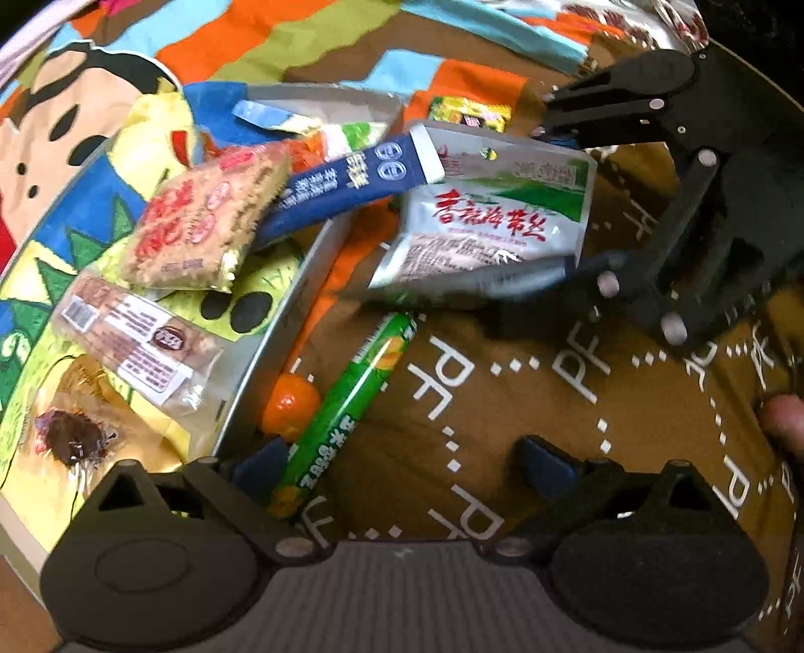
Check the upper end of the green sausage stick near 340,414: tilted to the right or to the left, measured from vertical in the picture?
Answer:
to the right
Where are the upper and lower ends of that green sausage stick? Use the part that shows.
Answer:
407,313 and 274,516
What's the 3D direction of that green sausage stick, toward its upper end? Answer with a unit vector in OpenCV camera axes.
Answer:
(0.51, -0.77, 0.39)
